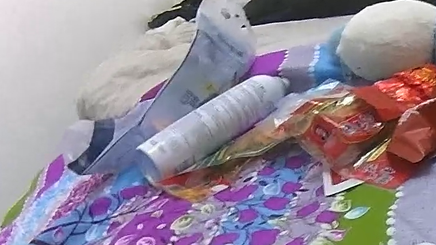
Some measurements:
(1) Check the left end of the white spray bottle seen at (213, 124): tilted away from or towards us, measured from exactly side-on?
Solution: Towards us
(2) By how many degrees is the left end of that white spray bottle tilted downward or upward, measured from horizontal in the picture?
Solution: Downward by 32 degrees
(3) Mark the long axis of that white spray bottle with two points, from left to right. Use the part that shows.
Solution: (141, 172) and (288, 81)
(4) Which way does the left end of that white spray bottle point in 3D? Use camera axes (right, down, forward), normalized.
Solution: x=-0.74, y=0.44, z=-0.51
